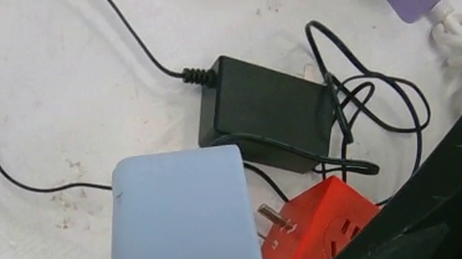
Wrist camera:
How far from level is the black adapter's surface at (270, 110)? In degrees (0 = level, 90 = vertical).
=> 2 degrees.
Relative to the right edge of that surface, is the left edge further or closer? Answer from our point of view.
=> Closer.
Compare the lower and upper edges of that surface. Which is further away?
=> The upper edge.
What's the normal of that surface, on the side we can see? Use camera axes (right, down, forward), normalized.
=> [0.38, -0.36, -0.85]
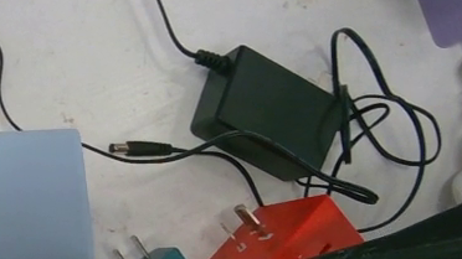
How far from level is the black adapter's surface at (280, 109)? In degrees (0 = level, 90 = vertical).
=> 2 degrees.
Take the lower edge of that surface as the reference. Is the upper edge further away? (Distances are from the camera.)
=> Yes.
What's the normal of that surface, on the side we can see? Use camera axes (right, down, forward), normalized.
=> [0.54, -0.20, -0.82]
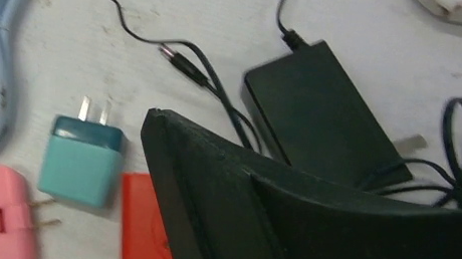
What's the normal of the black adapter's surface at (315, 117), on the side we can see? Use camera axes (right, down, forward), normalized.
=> [0.04, -0.23, -0.97]
